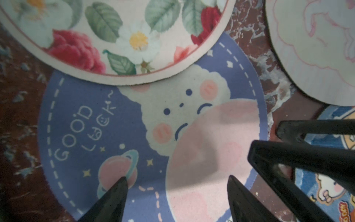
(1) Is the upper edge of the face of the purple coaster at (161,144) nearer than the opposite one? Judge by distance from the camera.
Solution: yes
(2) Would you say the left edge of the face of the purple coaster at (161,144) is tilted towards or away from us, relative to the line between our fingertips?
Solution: towards
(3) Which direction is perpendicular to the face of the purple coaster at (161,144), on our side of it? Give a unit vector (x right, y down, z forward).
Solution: (0.15, 0.08, -0.98)
